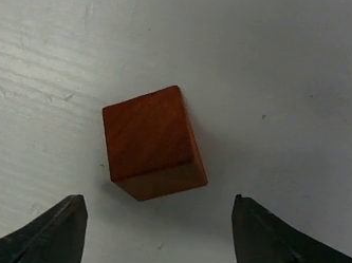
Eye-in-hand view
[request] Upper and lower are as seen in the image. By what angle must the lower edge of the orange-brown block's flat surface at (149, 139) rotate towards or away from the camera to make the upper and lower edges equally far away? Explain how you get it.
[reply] Normal (right, down, forward): (-0.23, -0.34, -0.91)
Result: Turn it 19° away from the camera
